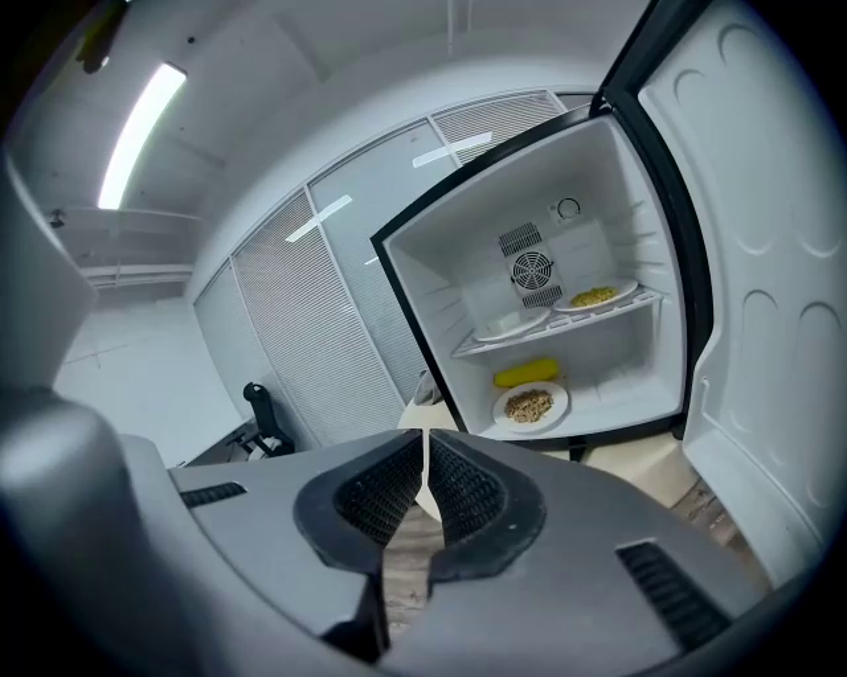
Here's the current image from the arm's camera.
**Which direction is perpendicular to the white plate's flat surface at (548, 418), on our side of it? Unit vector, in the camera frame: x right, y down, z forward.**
x=-0.45, y=-0.87, z=-0.22

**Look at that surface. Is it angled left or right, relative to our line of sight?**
left

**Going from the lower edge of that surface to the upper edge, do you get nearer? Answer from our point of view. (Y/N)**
N

